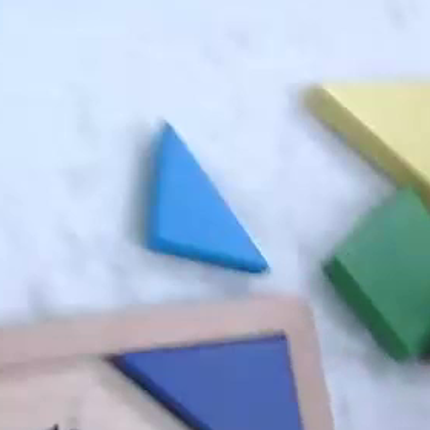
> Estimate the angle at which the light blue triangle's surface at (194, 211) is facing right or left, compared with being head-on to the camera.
Right by 21 deg.
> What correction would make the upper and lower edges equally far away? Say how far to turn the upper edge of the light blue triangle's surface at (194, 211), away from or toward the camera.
Turn it toward the camera by 17 deg.
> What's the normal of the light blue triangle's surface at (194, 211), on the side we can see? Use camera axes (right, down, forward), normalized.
x=0.36, y=-0.28, z=-0.89
